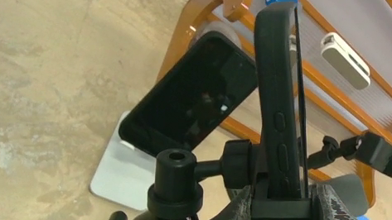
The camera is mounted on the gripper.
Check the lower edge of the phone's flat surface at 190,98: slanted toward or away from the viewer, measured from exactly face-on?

Away

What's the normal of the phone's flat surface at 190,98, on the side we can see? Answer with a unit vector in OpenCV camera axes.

(0.08, 0.53, -0.84)

